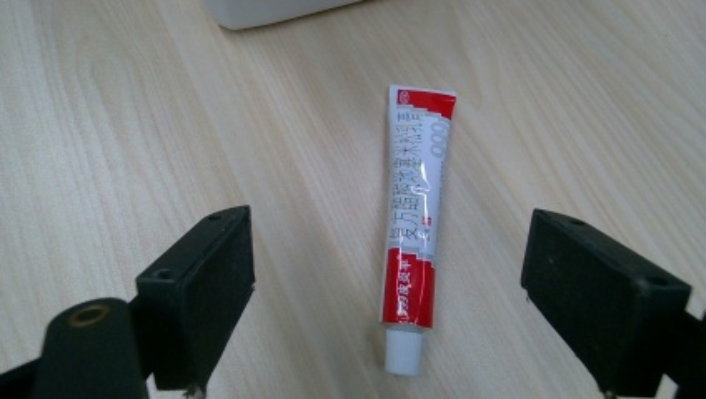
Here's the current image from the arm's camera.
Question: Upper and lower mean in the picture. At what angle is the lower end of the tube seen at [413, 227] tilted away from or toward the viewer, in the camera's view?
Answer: 19° toward

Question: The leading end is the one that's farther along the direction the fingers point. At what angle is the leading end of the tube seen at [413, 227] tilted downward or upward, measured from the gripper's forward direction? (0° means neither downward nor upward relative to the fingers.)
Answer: 52° up

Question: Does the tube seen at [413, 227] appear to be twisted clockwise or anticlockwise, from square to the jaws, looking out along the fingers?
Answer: Clockwise

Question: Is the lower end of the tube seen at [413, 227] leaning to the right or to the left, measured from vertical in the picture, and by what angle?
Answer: 4° left

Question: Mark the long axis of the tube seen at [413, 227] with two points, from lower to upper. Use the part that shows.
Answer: [402, 375] and [423, 86]

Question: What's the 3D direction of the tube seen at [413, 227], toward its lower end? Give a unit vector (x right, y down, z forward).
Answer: (-0.13, 0.93, -0.34)

